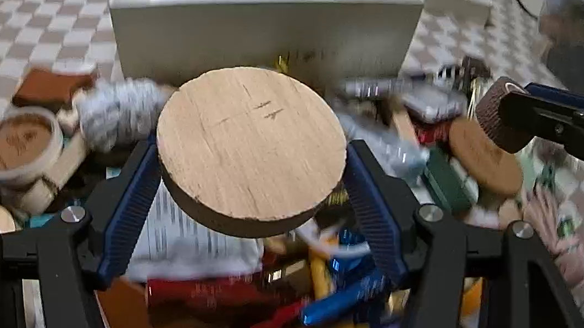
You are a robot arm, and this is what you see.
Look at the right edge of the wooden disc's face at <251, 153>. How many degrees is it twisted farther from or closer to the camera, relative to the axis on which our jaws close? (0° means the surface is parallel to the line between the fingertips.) 6° farther
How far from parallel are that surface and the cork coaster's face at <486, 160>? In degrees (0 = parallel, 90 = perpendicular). 9°
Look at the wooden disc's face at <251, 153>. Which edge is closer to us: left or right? left
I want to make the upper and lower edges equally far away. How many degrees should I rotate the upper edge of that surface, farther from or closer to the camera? turn it 33° closer to the camera
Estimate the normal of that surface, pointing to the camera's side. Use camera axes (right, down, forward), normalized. x=0.21, y=-0.52, z=-0.82
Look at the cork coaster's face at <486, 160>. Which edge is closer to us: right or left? left
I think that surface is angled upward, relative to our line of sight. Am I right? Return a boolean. true
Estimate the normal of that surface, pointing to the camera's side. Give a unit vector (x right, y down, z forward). x=0.33, y=-0.60, z=-0.73
